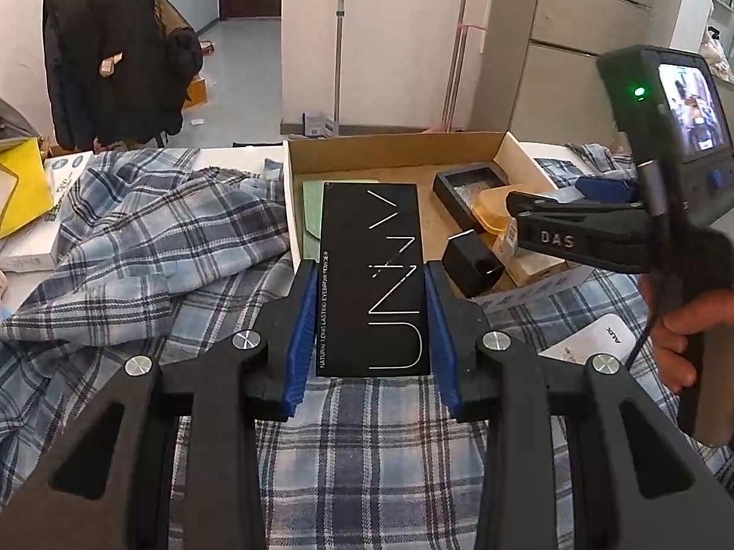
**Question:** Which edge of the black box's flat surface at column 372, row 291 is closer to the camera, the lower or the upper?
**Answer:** Lower.

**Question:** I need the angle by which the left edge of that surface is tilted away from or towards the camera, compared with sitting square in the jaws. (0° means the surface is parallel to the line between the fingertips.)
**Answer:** Away by 2°.

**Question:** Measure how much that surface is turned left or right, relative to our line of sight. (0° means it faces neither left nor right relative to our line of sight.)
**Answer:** Left by 1°.

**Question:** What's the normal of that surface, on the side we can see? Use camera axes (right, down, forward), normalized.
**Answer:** x=-0.03, y=-0.27, z=-0.96

